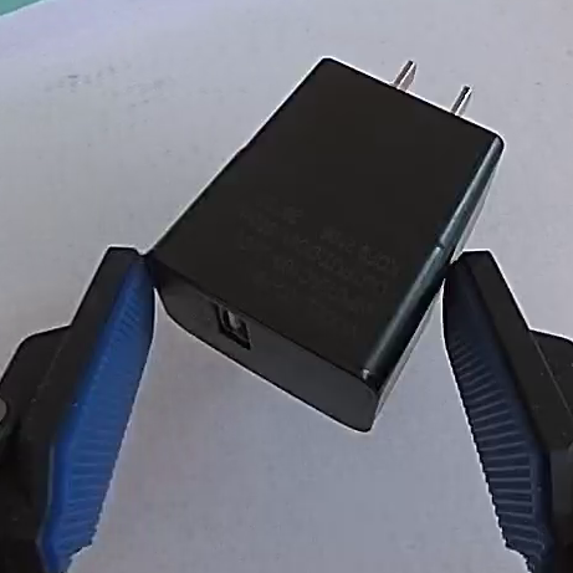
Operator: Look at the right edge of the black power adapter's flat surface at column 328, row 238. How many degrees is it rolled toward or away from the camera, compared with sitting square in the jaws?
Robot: 5° toward the camera
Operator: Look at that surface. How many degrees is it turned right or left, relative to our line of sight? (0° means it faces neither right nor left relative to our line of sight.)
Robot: 3° left
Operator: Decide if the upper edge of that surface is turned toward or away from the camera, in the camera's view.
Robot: away from the camera
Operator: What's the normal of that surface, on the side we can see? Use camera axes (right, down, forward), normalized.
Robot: x=-0.08, y=-0.43, z=-0.90
